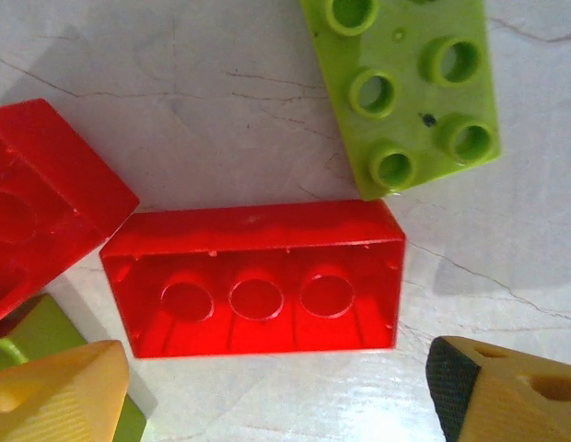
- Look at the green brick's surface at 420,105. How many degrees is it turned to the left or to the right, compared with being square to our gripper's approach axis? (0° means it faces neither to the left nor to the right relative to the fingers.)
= 0°
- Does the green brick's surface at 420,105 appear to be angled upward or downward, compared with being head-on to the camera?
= Downward
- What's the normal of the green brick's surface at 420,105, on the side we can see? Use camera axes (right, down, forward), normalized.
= (0.02, 0.43, -0.90)
